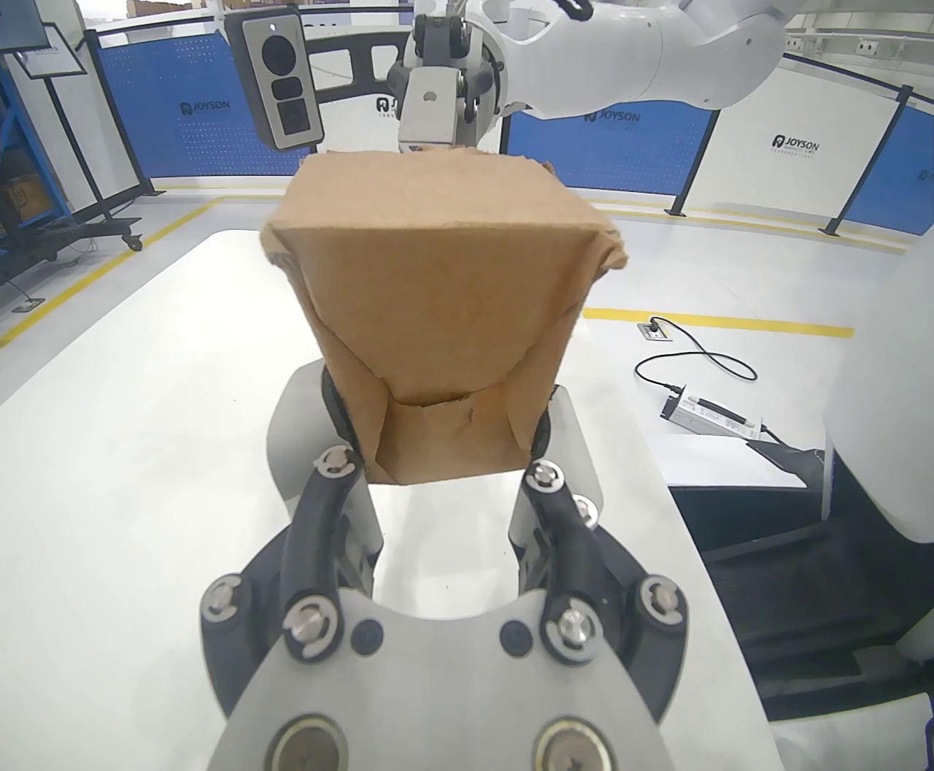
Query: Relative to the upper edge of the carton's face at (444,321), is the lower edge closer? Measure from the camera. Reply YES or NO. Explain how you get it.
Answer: Normal (right, down, forward): x=0.15, y=0.72, z=-0.68
Result: NO
